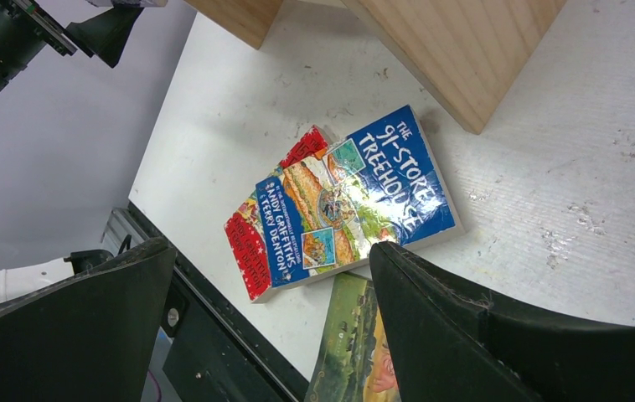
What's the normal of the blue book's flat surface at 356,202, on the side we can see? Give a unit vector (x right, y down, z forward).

x=-0.53, y=-0.24, z=-0.82

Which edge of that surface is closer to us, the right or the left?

The right edge

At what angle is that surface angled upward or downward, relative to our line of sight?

Upward by 15°

